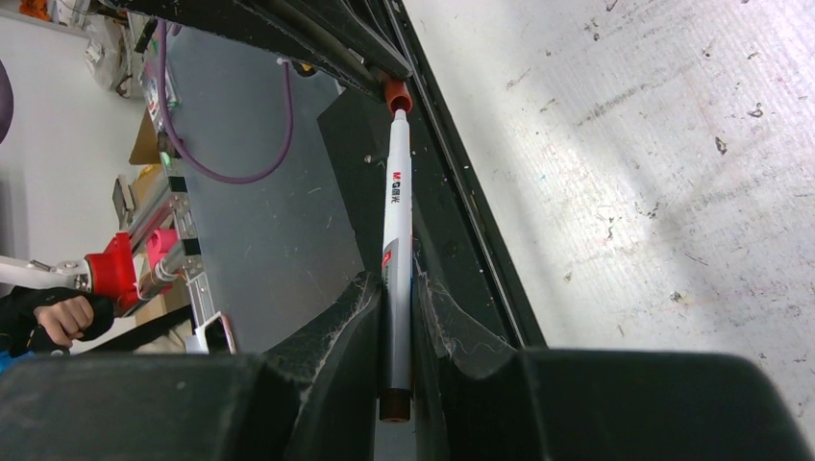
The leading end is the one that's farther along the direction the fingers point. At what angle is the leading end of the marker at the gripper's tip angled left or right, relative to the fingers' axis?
0°.
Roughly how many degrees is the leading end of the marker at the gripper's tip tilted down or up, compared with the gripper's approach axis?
2° up.
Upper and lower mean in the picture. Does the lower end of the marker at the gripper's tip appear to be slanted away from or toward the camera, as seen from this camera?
Toward.
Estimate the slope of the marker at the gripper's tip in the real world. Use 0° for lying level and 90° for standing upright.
30°.
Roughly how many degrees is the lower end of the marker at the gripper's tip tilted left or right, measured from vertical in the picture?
0°.
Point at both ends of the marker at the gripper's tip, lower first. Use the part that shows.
398,422 and 398,108
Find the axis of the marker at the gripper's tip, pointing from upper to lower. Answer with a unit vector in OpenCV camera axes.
[0.01, 0.79, -0.62]
